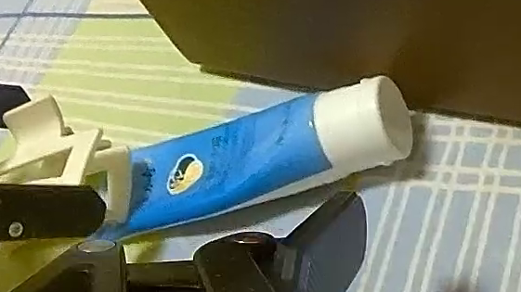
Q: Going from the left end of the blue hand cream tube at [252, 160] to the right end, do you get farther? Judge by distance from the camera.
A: No.
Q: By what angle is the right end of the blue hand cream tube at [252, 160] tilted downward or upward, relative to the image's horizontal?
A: Up by 17 deg.
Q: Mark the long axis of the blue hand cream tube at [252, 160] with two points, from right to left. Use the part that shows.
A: [408, 112] and [98, 207]
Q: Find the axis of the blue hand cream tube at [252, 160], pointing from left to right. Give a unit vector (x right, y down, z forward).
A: (0.80, -0.26, -0.54)
